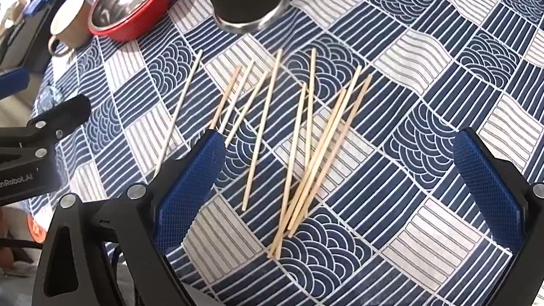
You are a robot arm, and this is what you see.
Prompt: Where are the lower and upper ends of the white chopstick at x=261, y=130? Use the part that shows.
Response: x=244, y=211 and x=281, y=48

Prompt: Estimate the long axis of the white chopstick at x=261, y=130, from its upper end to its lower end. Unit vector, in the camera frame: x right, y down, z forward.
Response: [-0.21, 0.96, -0.19]

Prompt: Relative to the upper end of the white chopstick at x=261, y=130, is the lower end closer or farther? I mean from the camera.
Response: Closer.

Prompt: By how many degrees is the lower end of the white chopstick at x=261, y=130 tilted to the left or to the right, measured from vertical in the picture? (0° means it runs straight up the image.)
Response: Left by 13°.

